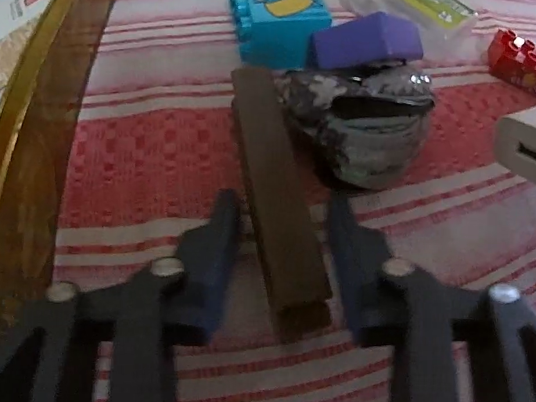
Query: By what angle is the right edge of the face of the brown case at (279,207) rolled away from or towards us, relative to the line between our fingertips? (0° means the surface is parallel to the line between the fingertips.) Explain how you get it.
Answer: Normal (right, down, forward): x=0.06, y=-0.42, z=-0.91
Line between the fingertips: x=1.00, y=0.01, z=-0.03
Result: away from us by 5 degrees
